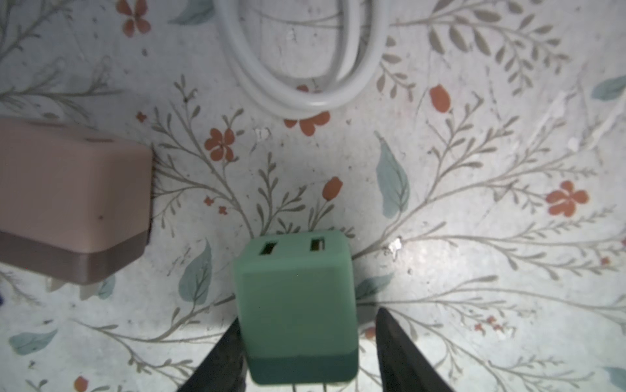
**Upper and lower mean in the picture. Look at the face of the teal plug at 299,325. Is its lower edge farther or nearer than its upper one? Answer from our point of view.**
farther

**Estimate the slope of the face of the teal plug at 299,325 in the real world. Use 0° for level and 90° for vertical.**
3 deg

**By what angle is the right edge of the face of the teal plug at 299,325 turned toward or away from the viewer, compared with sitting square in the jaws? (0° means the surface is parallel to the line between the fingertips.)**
toward the viewer by 4 deg

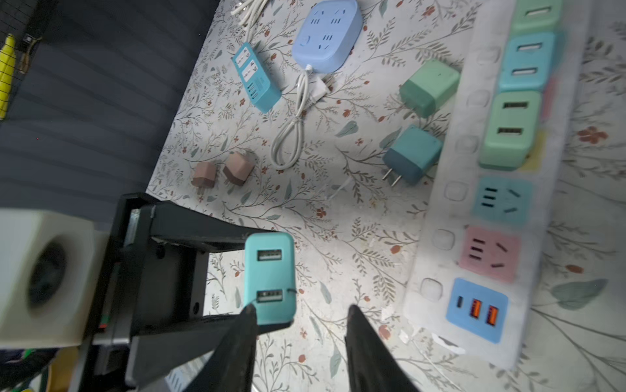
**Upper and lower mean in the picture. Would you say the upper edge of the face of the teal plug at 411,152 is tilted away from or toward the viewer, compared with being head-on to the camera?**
away from the viewer

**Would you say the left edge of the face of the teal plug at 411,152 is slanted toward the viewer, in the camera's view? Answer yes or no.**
no

